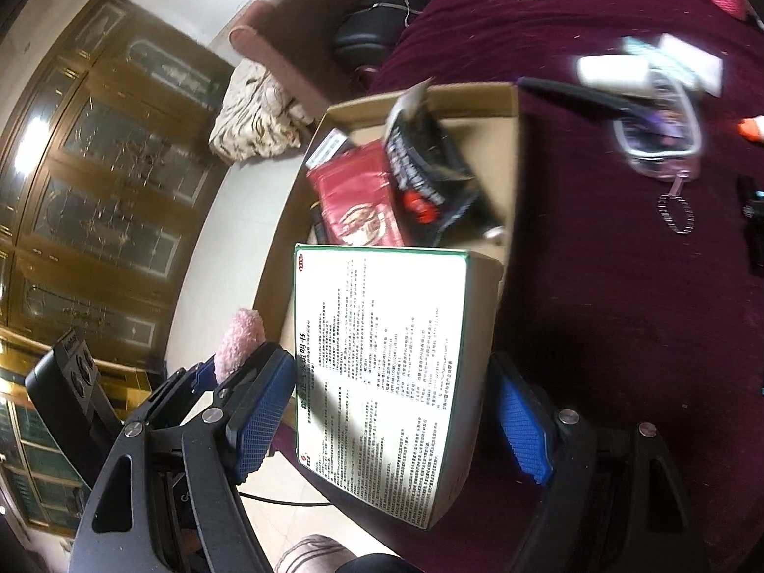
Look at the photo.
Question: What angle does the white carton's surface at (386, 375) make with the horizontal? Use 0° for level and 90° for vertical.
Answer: 16 degrees

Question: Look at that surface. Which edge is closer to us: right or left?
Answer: the right edge

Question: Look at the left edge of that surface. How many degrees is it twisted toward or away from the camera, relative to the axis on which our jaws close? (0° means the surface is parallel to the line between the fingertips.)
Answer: away from the camera by 31 degrees

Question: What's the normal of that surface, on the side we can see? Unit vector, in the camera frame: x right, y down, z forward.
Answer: [-0.54, 0.04, -0.84]

